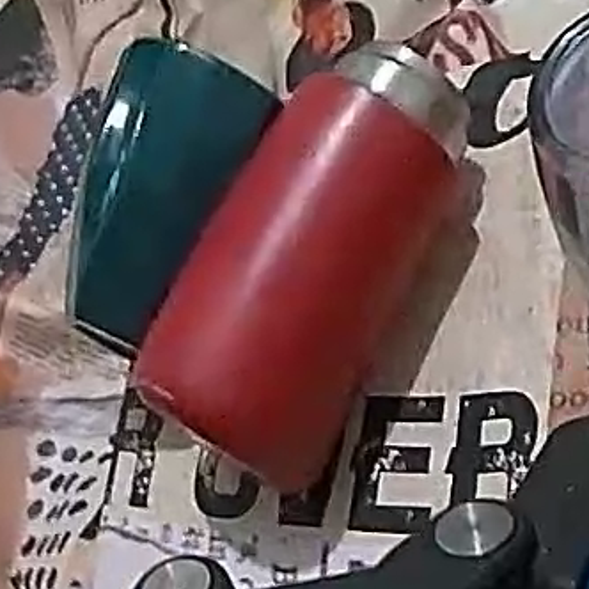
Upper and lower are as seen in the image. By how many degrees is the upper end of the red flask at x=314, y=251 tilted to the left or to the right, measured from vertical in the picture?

28° to the right

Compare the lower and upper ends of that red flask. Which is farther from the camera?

the upper end

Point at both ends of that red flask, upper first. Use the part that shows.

x=425, y=57 and x=217, y=451

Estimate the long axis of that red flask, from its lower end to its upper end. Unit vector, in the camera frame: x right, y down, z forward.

(0.49, -0.85, 0.18)

